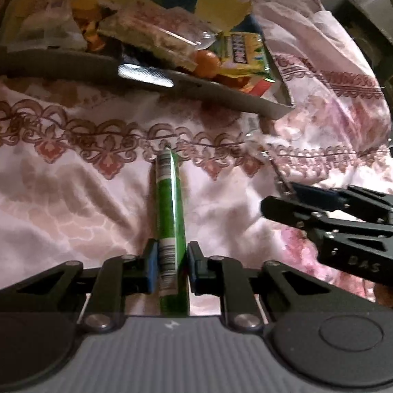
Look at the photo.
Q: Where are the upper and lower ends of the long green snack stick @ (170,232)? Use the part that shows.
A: (165,148) and (175,316)
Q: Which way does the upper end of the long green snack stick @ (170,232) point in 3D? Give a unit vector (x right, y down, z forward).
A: x=-0.11, y=-0.81, z=0.58
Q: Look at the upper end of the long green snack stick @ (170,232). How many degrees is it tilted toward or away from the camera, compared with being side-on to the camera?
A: Away by 31°
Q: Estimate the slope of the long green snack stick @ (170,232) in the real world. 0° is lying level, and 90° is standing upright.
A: 11°
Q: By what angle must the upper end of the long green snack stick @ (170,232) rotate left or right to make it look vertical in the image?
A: Turn it right by 3°
